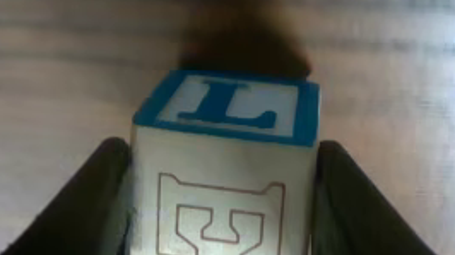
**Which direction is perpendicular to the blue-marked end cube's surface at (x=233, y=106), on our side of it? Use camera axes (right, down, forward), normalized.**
(0.06, -0.90, -0.44)

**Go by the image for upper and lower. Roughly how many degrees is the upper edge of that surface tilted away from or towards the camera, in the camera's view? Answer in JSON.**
{"direction": "away", "degrees": 66}

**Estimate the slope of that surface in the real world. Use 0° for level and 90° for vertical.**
67 degrees

